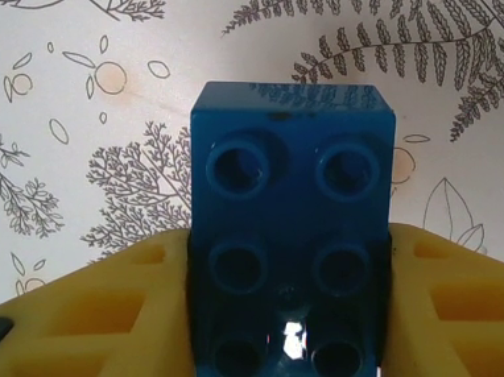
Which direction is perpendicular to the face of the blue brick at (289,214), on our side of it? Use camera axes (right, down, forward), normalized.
[-0.07, 0.32, -0.95]
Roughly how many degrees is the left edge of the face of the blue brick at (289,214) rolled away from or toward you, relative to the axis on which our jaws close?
1 deg away from me
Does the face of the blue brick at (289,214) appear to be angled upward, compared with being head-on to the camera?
no
